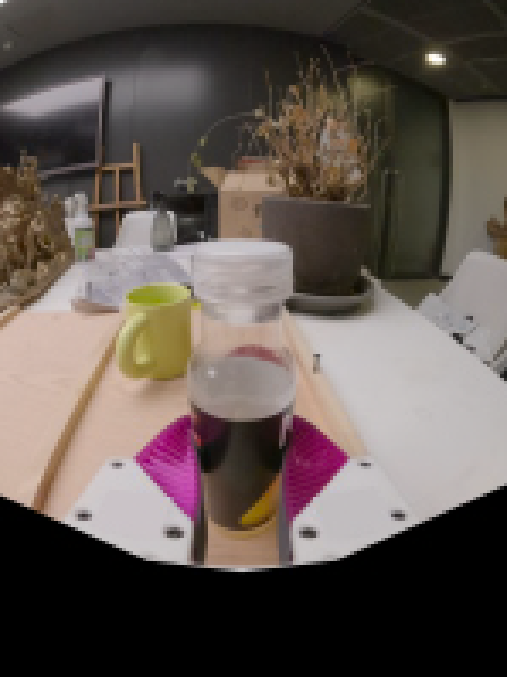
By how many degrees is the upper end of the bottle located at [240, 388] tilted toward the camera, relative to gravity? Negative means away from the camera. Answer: -9
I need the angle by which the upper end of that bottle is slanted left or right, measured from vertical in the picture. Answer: 0 degrees.
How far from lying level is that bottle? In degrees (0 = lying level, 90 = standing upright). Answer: 81 degrees.
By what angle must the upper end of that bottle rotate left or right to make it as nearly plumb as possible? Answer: Turn it 1 degree right.
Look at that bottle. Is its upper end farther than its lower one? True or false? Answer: False.
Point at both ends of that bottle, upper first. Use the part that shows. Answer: [240, 239] and [239, 532]
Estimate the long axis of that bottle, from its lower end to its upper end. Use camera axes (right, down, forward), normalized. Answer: (0.02, -0.94, -0.34)
